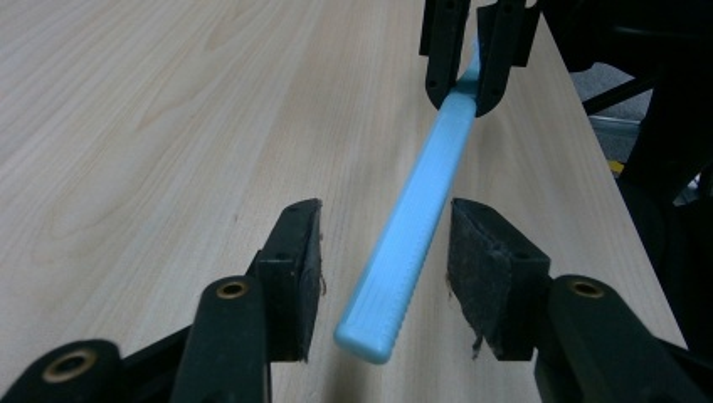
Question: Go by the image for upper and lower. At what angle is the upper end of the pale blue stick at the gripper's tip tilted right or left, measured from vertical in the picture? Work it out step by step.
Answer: Ends: upper <484, 51>; lower <358, 355>
Result: 22° right

